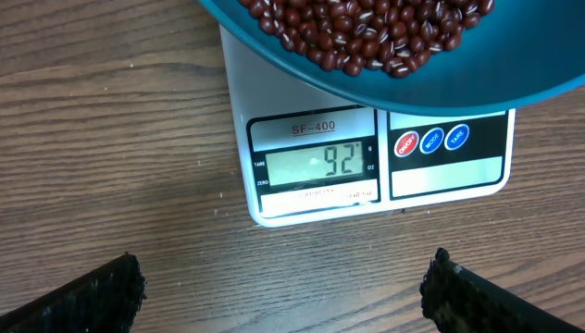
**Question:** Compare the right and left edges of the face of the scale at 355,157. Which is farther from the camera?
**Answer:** Right

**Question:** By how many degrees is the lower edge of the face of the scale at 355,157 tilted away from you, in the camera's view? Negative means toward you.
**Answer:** 12

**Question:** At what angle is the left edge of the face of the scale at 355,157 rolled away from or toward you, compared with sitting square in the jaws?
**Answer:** 4 degrees toward

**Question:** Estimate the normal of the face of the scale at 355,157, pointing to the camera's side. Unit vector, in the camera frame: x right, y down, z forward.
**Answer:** [0.08, 0.23, -0.97]

